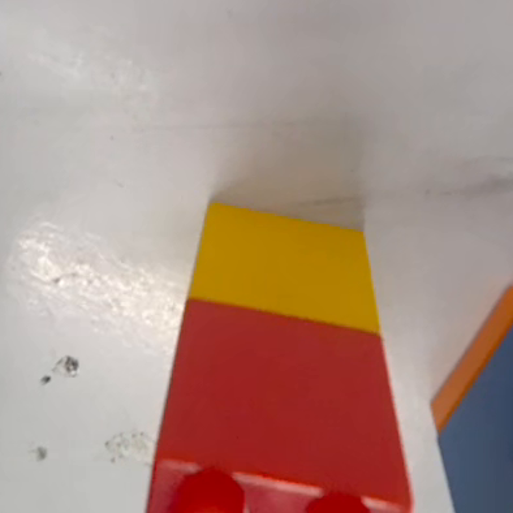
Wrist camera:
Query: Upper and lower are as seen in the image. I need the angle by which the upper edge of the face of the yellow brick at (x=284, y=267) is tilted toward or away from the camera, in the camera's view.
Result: 66 deg away
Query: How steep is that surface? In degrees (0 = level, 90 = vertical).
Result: 89 deg
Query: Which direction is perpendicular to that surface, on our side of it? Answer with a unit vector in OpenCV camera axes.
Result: (0.17, -0.90, -0.40)
